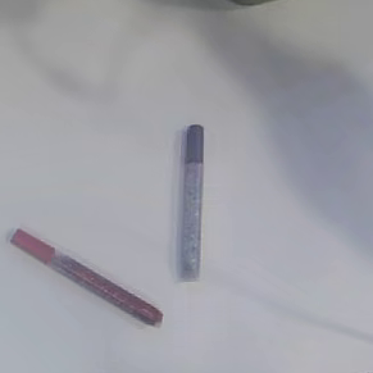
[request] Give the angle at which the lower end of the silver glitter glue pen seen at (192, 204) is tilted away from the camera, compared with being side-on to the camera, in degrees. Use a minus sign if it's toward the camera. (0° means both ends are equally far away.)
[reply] -16
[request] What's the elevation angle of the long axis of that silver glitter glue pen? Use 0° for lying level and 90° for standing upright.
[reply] 3 degrees
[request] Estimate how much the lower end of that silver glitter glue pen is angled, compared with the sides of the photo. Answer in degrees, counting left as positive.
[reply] 2
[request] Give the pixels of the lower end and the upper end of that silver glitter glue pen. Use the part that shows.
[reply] (189, 281) and (195, 124)
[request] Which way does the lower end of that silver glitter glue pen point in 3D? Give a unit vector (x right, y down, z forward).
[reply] (-0.02, 0.95, -0.30)
